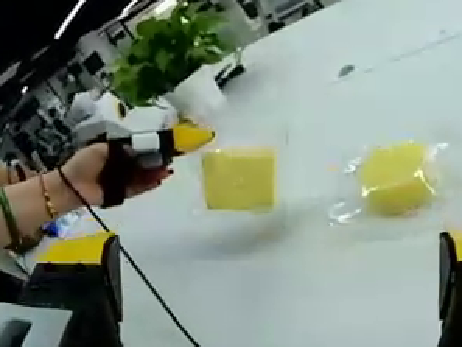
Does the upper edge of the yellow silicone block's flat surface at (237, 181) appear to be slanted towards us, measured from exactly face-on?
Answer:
yes
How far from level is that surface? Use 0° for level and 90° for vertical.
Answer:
69°
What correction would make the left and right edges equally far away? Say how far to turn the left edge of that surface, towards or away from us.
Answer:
turn it 7° towards us
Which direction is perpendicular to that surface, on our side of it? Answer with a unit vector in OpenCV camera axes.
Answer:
(-0.13, 0.23, -0.96)
